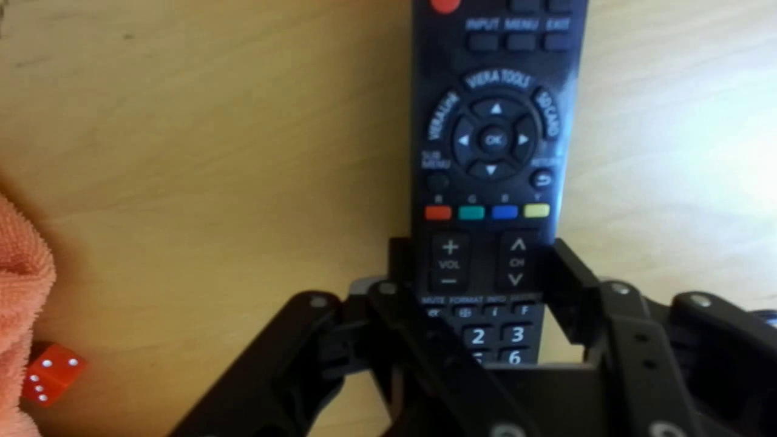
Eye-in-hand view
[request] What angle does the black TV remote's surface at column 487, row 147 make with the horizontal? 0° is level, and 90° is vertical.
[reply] 1°
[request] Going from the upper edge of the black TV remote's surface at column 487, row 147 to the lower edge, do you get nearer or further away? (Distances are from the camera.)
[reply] further away
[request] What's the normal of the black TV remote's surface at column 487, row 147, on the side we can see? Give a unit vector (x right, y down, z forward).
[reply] [0.05, 0.36, -0.93]
